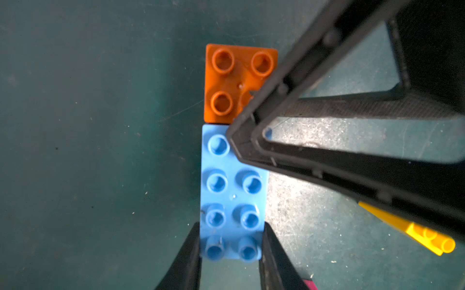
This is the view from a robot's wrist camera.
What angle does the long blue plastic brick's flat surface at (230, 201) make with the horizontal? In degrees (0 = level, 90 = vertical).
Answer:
3 degrees
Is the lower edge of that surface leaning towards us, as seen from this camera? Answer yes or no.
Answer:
no
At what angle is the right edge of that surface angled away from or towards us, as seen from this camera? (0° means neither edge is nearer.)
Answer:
away by 2 degrees
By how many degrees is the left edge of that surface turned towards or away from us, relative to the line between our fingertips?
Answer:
towards by 2 degrees
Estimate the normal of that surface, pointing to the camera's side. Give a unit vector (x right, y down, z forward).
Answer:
(0.05, 0.08, -1.00)
